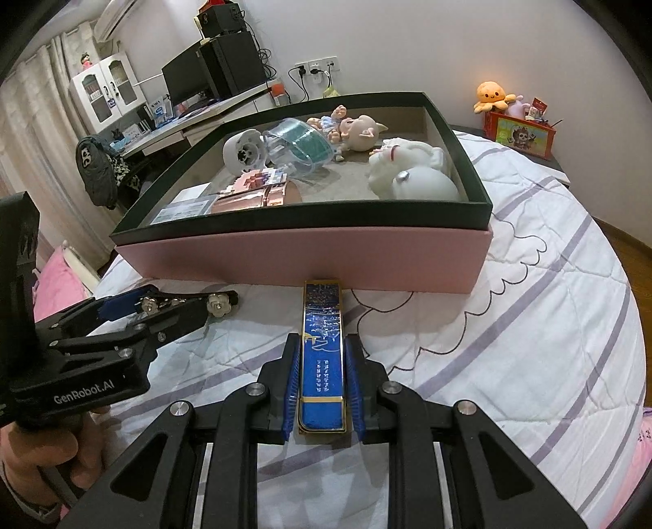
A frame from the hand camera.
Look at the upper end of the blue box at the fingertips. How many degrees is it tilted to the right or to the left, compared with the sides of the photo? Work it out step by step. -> Ends: upper column 323, row 280; lower column 320, row 433
Result: Right by 1°.
